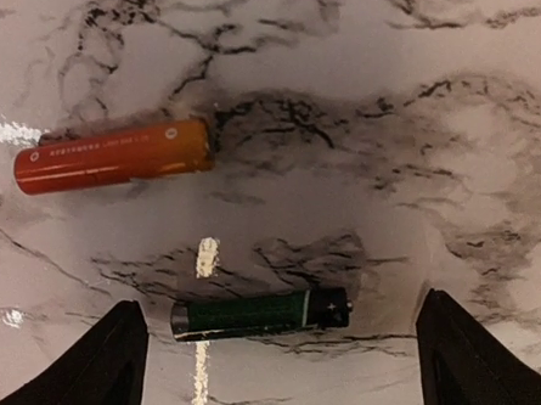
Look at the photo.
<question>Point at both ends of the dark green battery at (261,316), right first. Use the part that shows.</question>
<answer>(351,302) and (171,323)</answer>
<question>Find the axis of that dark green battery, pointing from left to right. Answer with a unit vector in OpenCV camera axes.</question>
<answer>[0.96, -0.19, -0.22]</answer>
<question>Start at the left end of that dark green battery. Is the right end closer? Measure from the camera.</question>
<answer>Yep.</answer>
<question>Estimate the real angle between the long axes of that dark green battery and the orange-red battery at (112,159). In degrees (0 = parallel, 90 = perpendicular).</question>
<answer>8 degrees.</answer>
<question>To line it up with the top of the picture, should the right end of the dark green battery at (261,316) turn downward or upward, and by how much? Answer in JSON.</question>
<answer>{"turn": "down", "degrees": 7}</answer>
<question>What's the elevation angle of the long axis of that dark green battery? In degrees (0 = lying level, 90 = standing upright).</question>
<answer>6 degrees.</answer>
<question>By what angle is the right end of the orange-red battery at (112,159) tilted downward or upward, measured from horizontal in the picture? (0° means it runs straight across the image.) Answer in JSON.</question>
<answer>{"direction": "up", "degrees": 10}</answer>
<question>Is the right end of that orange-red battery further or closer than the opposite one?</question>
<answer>Closer.</answer>
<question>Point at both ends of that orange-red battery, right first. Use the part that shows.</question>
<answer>(210,142) and (15,176)</answer>
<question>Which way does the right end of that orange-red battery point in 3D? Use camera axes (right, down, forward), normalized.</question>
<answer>[0.98, -0.17, -0.09]</answer>
